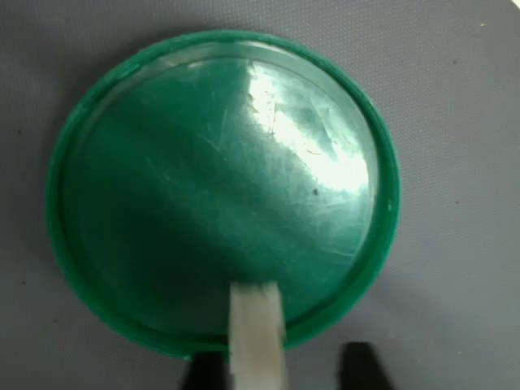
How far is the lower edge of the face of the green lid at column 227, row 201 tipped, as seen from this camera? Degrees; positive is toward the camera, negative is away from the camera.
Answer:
-18
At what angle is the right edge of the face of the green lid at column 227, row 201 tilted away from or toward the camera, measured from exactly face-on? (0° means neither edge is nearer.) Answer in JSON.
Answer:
{"direction": "away", "degrees": 4}
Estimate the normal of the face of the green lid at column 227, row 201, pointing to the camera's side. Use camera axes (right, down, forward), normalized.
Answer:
(0.12, 0.30, -0.94)
